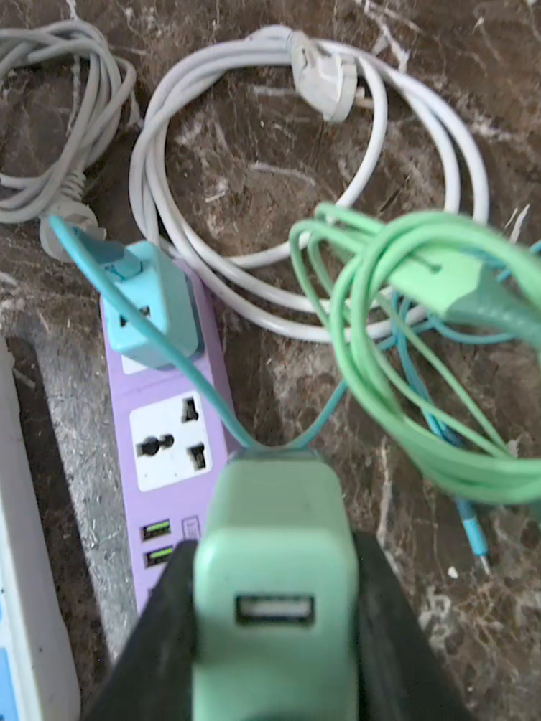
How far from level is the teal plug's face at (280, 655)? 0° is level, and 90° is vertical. 23°
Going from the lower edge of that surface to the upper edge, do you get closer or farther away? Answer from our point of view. closer
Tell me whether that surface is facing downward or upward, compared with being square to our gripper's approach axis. upward
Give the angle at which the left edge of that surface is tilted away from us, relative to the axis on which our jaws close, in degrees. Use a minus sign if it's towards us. -1
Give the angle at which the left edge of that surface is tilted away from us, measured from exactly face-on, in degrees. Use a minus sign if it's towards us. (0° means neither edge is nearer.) -2
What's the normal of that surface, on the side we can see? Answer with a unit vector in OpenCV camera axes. [0.01, 0.15, -0.99]
